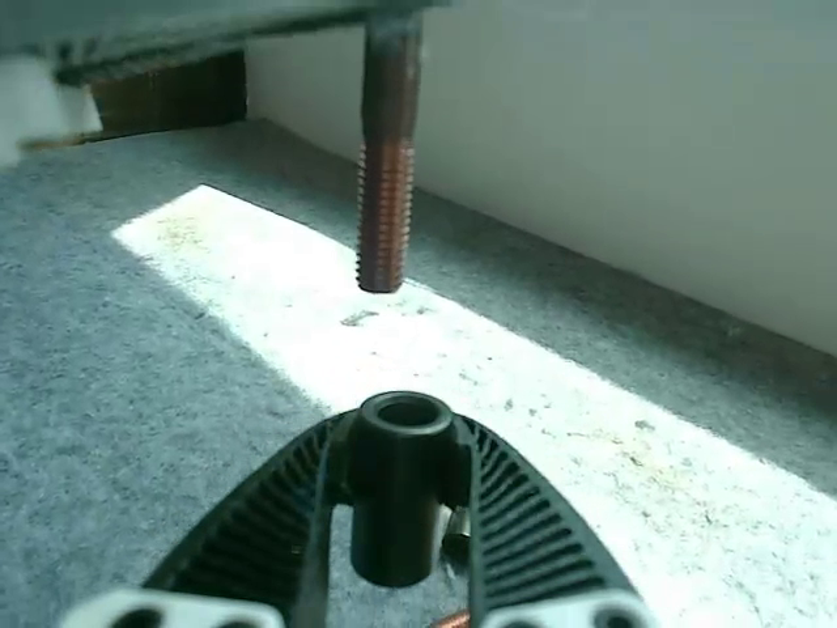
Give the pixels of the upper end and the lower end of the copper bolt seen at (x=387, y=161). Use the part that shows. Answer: (x=396, y=12) and (x=380, y=292)
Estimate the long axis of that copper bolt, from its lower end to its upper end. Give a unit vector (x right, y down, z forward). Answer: (0.08, -0.85, -0.52)
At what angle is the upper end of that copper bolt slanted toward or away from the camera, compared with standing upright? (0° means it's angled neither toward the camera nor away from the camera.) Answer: 1 degree away
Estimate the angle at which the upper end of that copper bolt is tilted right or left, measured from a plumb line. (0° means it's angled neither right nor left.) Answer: 1 degree left
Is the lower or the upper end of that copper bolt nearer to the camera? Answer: upper
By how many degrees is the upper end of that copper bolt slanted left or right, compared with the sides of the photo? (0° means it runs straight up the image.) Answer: 3 degrees right
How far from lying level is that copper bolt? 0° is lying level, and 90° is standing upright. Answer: 88 degrees
